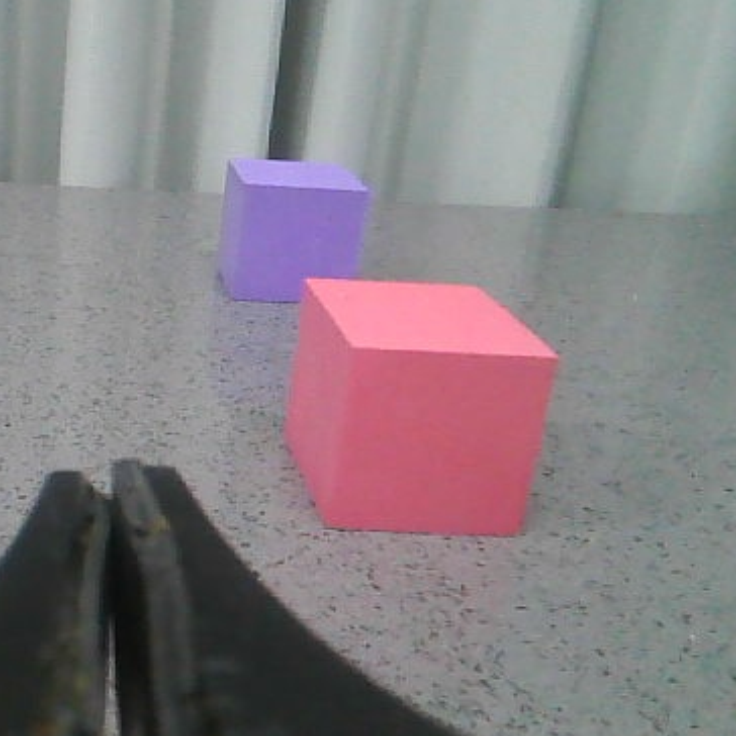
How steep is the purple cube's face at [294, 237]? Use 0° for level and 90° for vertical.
90 degrees.
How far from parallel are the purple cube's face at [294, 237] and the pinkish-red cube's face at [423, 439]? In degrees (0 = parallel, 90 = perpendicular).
1 degree.
